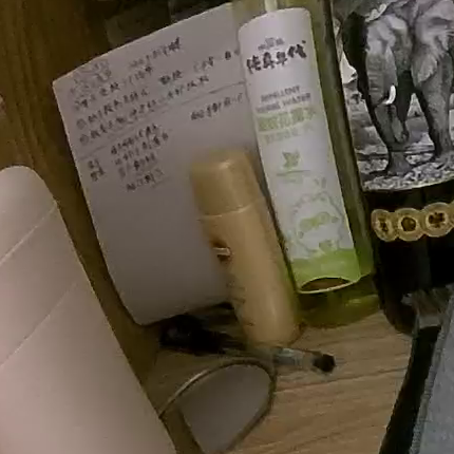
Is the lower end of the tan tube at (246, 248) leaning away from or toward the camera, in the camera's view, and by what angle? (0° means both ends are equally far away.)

Away by 18°.

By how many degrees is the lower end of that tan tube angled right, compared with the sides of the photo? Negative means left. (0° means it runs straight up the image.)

20

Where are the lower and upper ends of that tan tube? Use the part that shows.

(284, 346) and (214, 149)

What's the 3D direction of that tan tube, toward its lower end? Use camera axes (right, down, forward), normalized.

(0.39, 0.88, 0.25)

